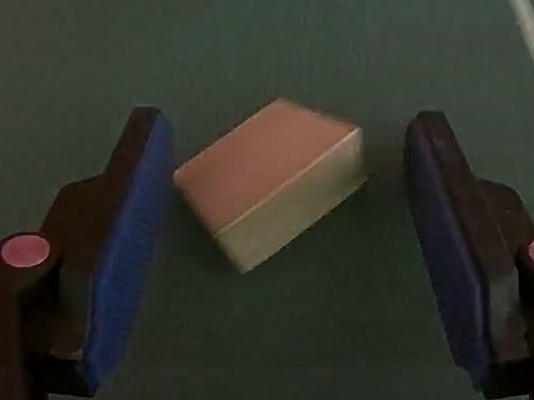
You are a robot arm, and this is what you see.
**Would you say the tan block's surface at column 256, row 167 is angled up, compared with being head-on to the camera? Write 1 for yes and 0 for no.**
1

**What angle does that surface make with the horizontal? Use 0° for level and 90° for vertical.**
16°

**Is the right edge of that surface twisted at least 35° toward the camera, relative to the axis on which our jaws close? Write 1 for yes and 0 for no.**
0

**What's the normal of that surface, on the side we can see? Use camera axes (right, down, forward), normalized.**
(-0.32, -0.49, -0.81)

